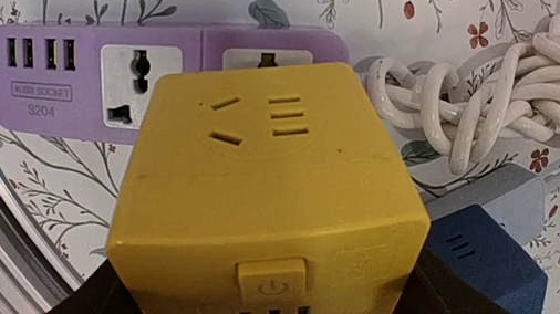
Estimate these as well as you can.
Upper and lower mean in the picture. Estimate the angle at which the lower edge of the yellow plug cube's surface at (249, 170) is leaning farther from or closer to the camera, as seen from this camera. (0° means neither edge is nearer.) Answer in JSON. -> {"direction": "closer", "degrees": 43}
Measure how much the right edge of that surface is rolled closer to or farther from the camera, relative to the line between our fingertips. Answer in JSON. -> {"direction": "none", "degrees": 0}
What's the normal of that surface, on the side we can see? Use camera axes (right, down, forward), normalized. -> (0.00, -0.71, -0.70)
